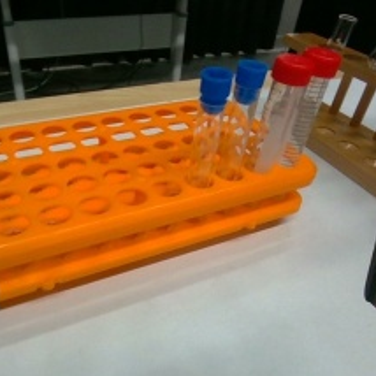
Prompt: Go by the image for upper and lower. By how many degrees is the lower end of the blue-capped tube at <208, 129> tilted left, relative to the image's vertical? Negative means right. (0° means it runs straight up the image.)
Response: 10

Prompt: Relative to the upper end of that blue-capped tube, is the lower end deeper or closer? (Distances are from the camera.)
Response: Deeper.

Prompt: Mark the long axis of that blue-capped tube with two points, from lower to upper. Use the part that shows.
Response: <197, 187> and <219, 67>

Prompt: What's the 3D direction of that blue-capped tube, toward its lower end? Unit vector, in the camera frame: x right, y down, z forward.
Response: x=-0.11, y=0.73, z=0.67

